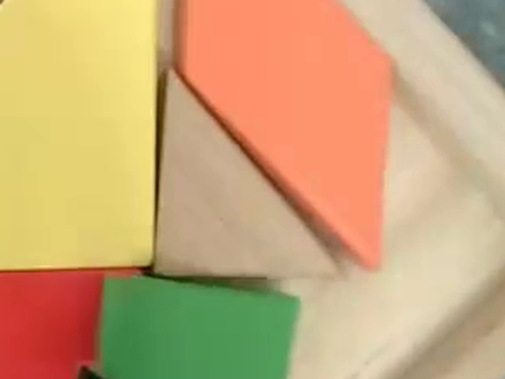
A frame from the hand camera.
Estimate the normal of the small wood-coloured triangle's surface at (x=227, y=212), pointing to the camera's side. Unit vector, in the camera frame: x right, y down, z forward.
x=0.32, y=0.05, z=-0.95
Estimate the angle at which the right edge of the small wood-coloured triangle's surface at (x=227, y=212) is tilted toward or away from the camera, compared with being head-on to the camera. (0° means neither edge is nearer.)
away from the camera by 17°
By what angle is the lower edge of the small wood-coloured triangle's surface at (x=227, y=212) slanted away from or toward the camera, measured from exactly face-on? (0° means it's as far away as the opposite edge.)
away from the camera by 4°
